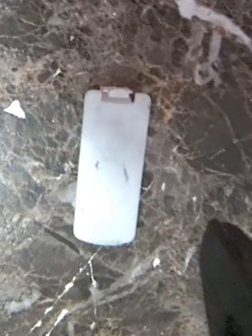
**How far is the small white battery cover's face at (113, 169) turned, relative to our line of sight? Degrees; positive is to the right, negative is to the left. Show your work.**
Normal (right, down, forward): (0.19, 0.51, -0.84)
Result: 11

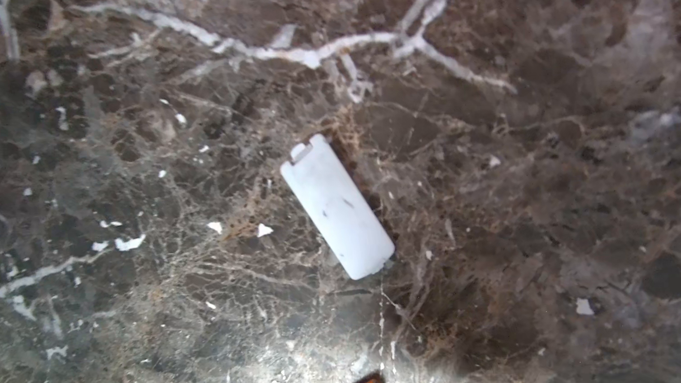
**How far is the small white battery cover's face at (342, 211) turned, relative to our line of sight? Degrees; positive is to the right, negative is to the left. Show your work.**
Normal (right, down, forward): (-0.21, -0.06, -0.98)
Result: -12

